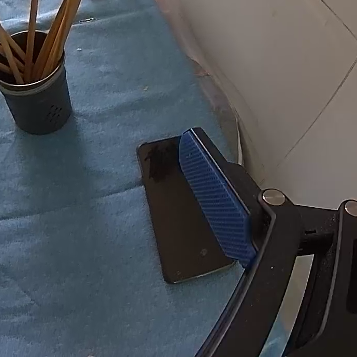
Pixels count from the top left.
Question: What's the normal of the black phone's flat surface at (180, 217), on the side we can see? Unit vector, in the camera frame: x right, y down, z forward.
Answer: (0.13, -0.35, -0.93)

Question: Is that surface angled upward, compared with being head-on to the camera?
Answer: Yes.

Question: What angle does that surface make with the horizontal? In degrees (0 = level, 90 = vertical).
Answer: 3°.

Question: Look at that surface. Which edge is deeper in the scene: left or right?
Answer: The right edge.

